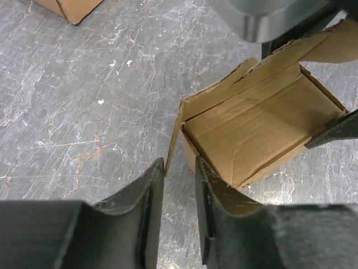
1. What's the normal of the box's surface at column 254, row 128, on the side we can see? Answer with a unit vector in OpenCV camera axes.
x=-0.03, y=-0.35, z=-0.94
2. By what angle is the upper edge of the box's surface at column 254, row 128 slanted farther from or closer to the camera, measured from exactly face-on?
farther by 23°
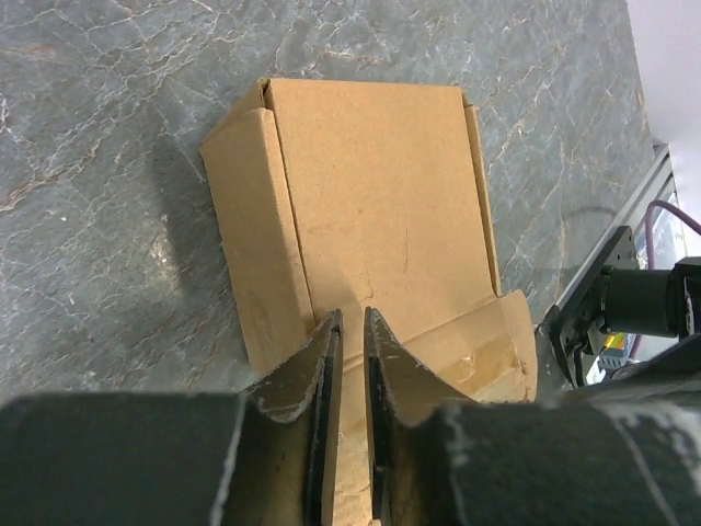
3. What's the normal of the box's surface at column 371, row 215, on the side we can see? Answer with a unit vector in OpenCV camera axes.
x=0.59, y=-0.03, z=-0.81
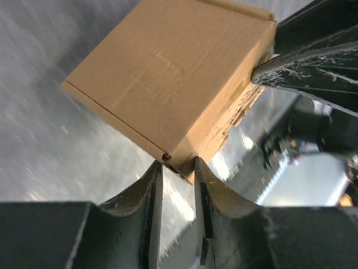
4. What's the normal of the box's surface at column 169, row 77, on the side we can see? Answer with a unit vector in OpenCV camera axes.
x=-0.21, y=-0.37, z=-0.91
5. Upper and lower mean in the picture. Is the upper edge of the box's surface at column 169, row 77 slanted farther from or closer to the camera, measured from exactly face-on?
farther
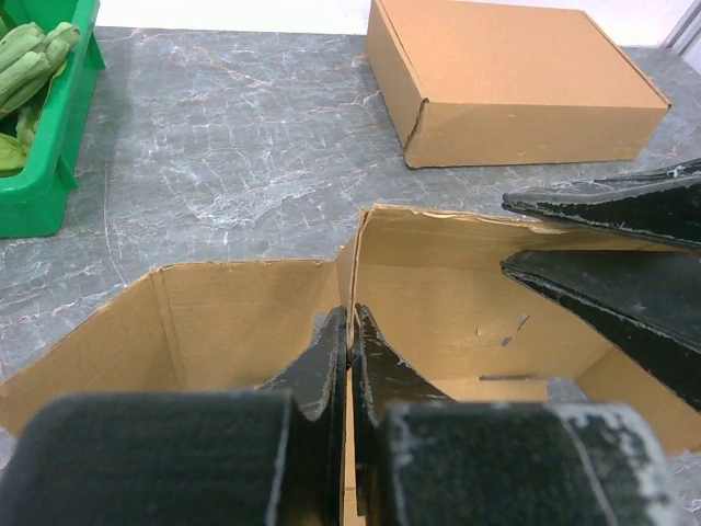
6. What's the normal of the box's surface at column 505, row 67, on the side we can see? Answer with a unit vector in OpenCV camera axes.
x=0.15, y=-0.55, z=-0.82
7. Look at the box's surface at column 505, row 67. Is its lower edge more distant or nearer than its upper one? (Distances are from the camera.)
nearer
